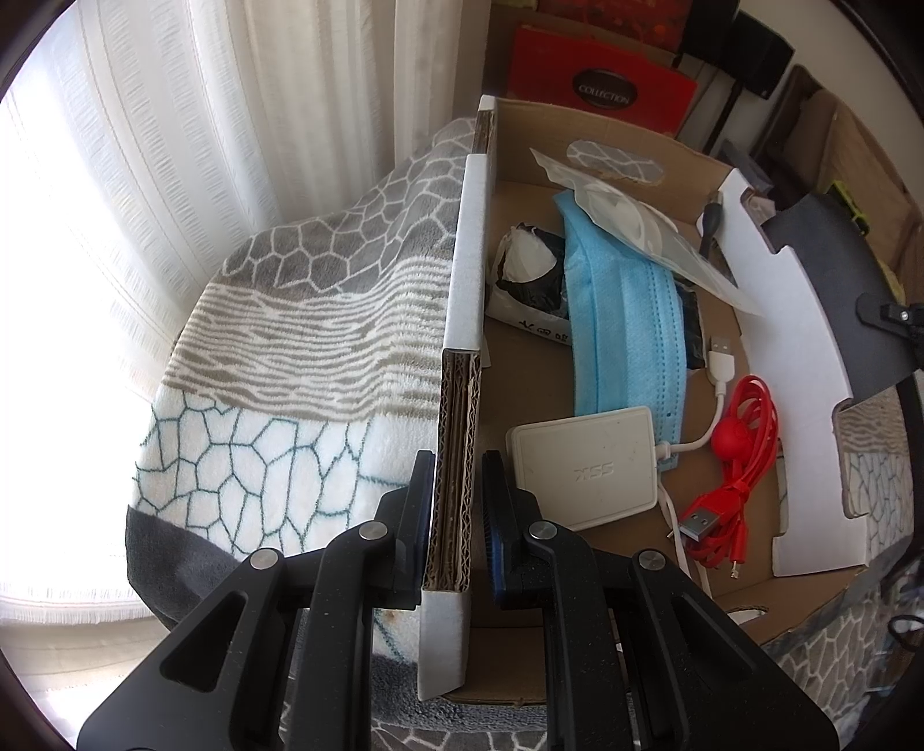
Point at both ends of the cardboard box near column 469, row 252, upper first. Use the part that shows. column 479, row 152 and column 460, row 353
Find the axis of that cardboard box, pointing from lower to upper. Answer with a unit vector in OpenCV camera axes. [0.08, -0.90, 0.42]
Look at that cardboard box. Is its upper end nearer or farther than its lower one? farther
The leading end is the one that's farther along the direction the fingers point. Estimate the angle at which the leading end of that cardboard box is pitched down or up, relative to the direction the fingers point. up by 50 deg
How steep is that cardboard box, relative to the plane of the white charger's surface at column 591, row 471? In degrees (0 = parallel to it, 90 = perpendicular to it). 15 deg
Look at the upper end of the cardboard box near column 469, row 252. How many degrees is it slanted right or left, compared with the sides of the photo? right by 6 deg
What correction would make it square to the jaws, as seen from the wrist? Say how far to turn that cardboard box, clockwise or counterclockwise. turn it counterclockwise by 6 deg
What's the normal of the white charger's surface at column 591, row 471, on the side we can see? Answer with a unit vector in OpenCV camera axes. [0.06, -0.17, -0.98]
